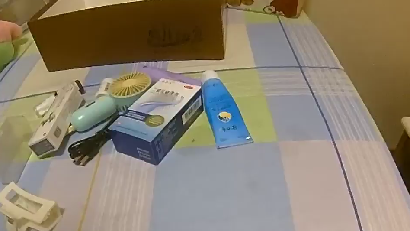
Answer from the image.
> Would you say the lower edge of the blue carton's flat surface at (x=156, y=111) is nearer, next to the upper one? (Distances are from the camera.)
Yep
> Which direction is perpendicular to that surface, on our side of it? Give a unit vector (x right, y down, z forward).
(-0.05, -0.78, -0.62)
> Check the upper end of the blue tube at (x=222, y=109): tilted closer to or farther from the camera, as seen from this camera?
Farther
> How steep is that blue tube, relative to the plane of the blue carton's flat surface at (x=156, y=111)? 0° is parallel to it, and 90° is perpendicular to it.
13°
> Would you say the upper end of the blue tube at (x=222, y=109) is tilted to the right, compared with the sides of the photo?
Nope
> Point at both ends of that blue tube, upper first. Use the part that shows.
(x=207, y=70) and (x=236, y=148)
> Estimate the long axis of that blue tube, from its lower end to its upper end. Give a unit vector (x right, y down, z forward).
(-0.24, -0.75, 0.62)
